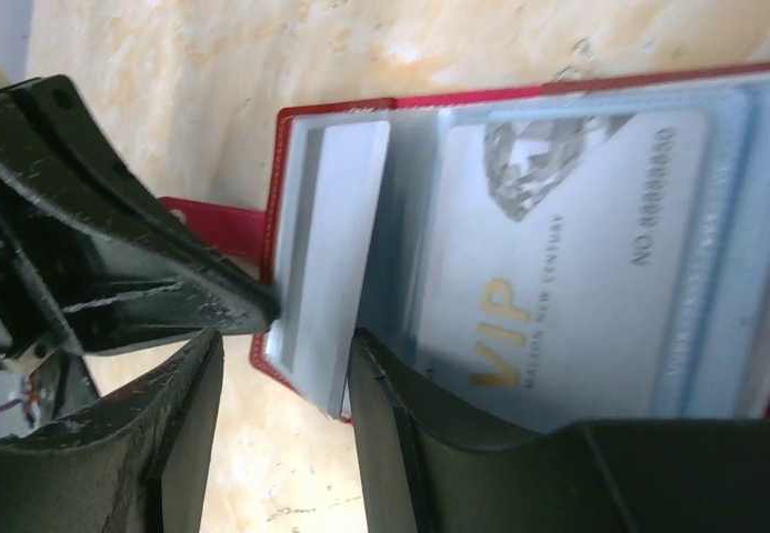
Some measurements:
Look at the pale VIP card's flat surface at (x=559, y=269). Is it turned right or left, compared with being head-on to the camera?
Left
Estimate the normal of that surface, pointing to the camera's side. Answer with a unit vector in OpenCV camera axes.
x=-0.64, y=0.00, z=-0.77
